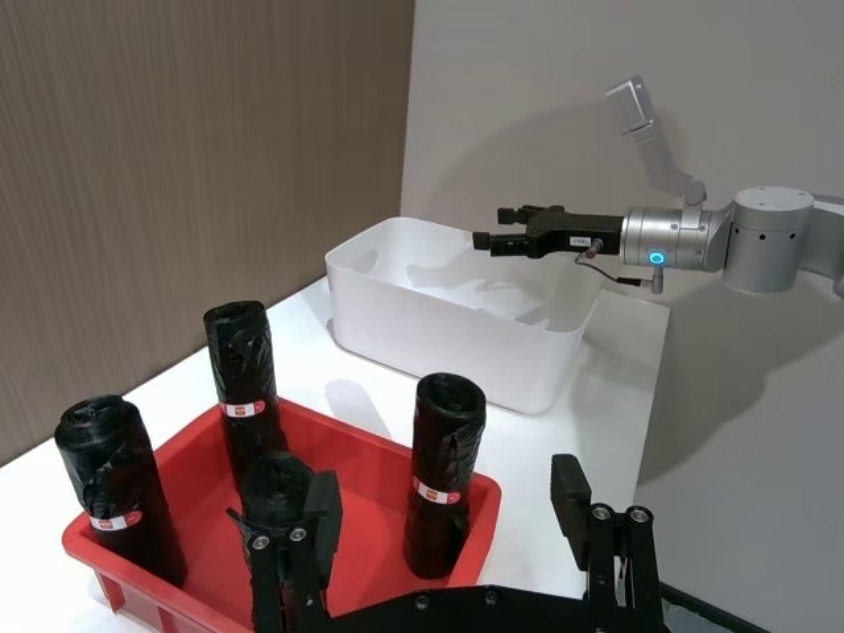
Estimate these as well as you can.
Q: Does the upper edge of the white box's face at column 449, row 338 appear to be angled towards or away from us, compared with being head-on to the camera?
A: Towards us
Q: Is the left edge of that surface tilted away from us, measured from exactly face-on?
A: Yes
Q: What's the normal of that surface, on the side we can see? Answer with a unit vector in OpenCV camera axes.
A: (-0.43, 0.47, -0.77)
